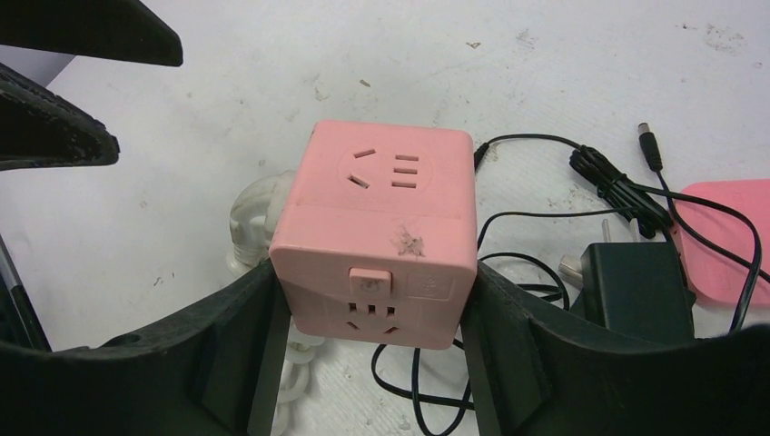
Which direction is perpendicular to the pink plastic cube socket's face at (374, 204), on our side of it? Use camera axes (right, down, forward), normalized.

(0.01, -0.64, -0.77)

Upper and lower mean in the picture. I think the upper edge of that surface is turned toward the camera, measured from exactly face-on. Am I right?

no

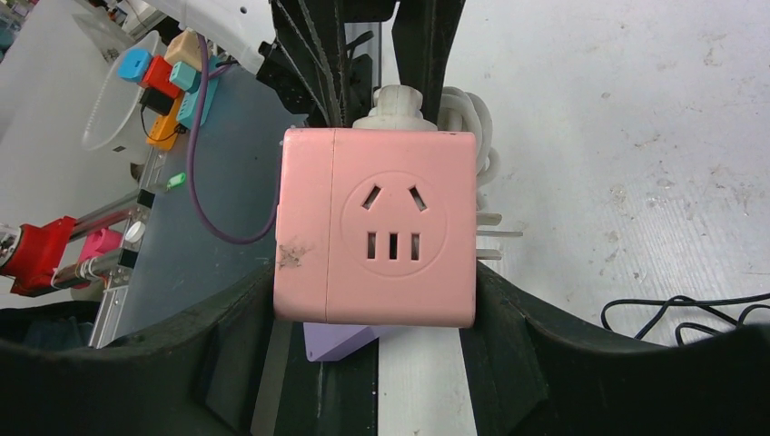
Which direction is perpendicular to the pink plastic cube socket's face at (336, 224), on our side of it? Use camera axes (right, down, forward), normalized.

(0.00, -0.14, -0.99)

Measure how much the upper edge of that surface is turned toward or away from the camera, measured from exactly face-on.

away from the camera by 7°

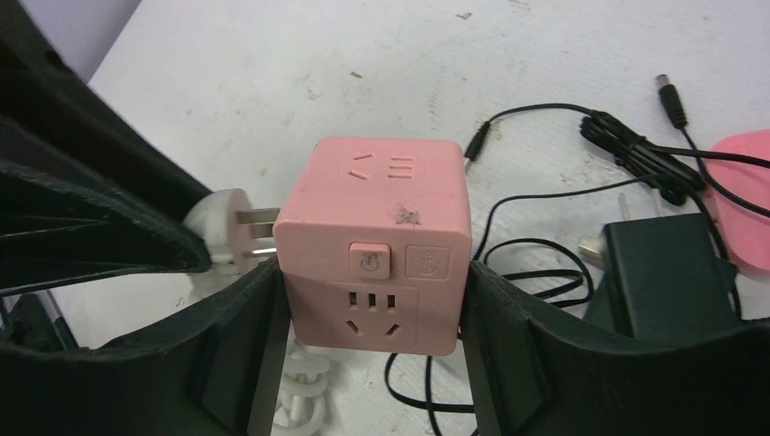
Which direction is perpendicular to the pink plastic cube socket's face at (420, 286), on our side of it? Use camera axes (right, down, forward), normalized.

(-0.11, 0.57, -0.82)

